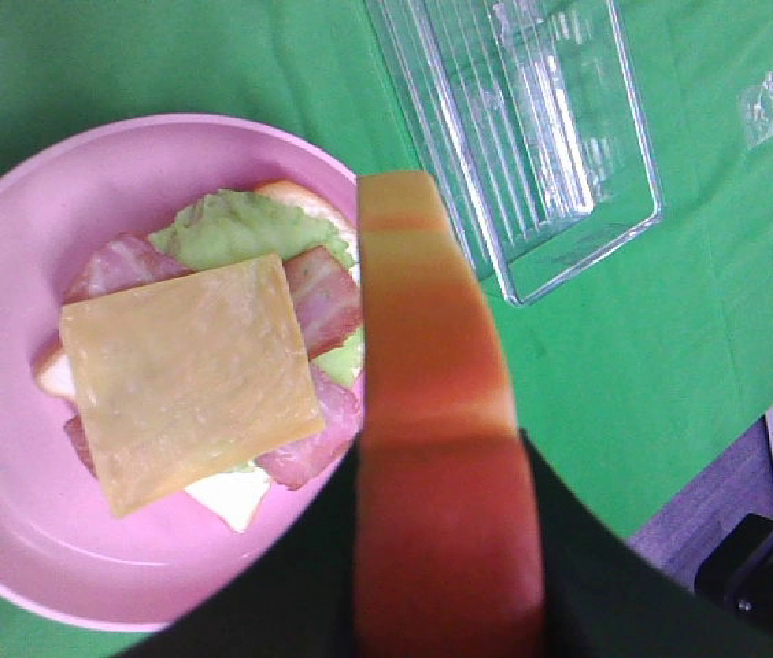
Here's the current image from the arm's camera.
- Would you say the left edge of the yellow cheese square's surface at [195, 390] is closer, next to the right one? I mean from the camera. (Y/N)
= Y
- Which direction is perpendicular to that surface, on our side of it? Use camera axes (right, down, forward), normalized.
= x=0.46, y=0.04, z=-0.89
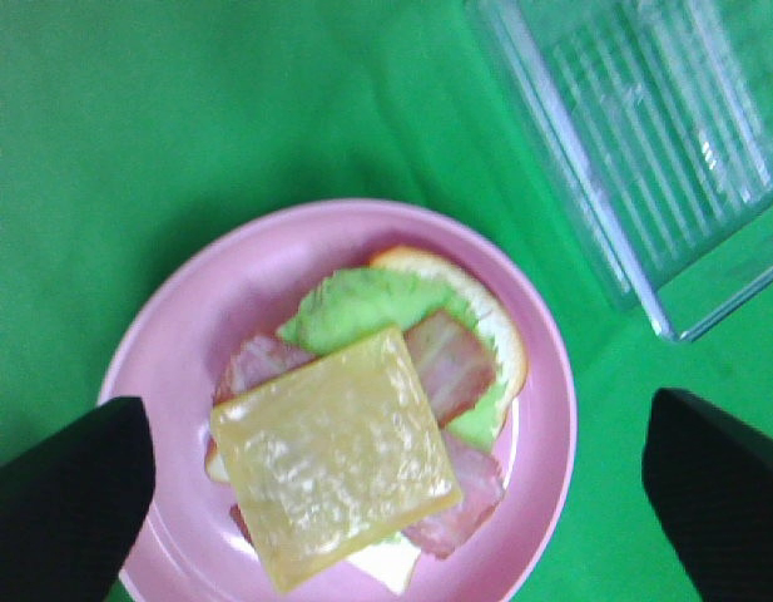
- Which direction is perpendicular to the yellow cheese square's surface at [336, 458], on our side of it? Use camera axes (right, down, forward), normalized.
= x=0.15, y=0.09, z=-0.98
